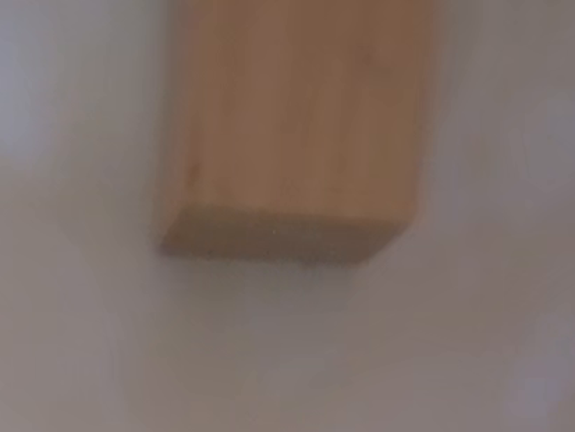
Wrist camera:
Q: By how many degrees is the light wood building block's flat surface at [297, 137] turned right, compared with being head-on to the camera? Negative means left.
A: 16
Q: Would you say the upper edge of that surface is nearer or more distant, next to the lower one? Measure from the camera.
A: More distant
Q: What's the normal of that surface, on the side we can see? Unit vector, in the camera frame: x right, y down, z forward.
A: [0.25, -0.36, -0.90]
